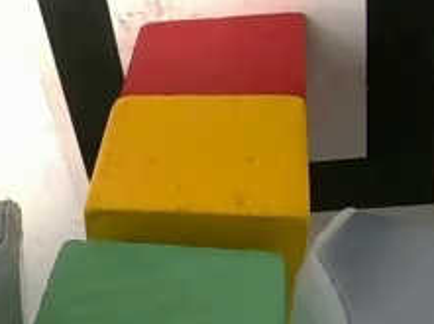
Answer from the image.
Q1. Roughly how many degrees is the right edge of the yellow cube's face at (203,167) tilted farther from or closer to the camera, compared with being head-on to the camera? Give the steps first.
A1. Normal (right, down, forward): (0.00, -0.80, -0.61)
Result: 1° closer to the camera

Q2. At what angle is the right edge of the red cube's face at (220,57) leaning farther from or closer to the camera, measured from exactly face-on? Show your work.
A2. Normal (right, down, forward): (-0.03, -0.82, -0.58)
Result: 5° closer to the camera

